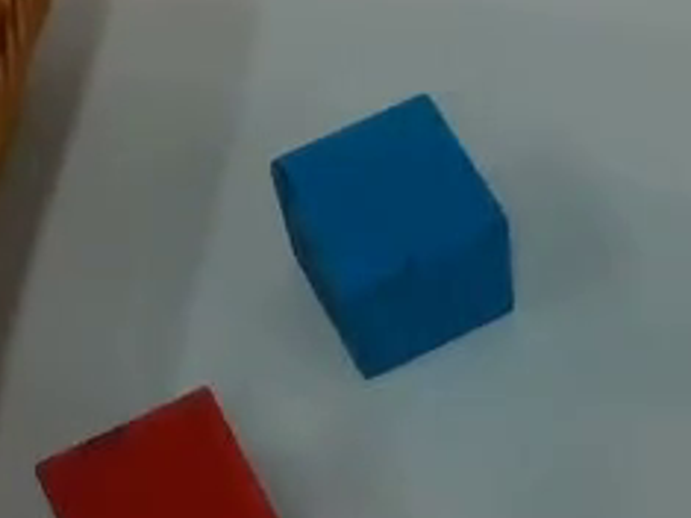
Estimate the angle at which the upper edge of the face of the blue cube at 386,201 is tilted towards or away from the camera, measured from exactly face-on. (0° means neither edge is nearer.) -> Away by 34 degrees.
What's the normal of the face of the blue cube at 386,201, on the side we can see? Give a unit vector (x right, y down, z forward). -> (-0.10, -0.53, -0.84)
